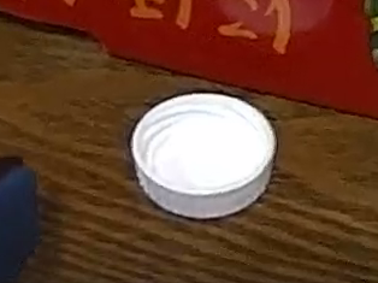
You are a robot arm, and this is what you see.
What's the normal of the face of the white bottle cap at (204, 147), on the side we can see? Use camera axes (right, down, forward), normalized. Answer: x=-0.06, y=-0.69, z=-0.72
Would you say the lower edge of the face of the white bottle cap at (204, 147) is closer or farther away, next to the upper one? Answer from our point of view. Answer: closer
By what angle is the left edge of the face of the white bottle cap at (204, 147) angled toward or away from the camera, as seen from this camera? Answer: 4° away
